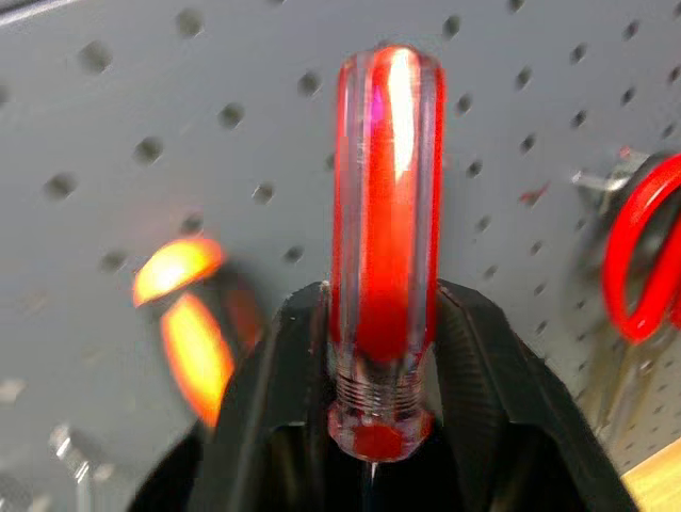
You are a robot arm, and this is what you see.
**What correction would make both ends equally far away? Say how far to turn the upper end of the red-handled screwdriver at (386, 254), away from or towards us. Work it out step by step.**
Ends: upper (393, 45); lower (377, 462)
Axis, lower to upper (right, down, forward): x=0.03, y=-1.00, z=-0.09
Result: Turn it 6 deg away from us

